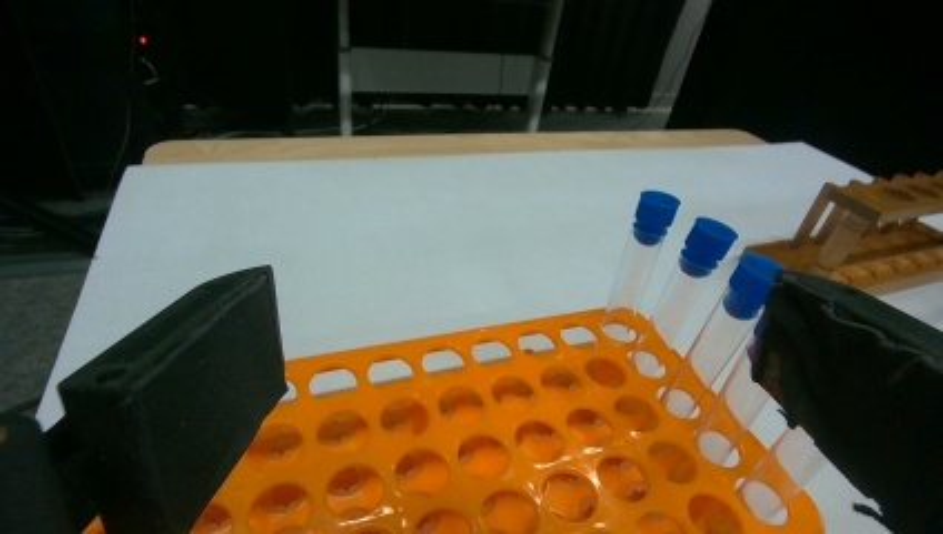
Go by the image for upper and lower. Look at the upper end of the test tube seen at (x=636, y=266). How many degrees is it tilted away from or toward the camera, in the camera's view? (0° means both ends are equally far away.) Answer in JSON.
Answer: {"direction": "toward", "degrees": 29}
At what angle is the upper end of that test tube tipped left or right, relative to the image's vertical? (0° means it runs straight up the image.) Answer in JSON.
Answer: {"direction": "right", "degrees": 19}
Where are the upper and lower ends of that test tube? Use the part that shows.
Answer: (x=662, y=192) and (x=611, y=337)
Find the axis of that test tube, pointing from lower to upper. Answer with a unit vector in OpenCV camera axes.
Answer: [0.11, -0.83, -0.54]
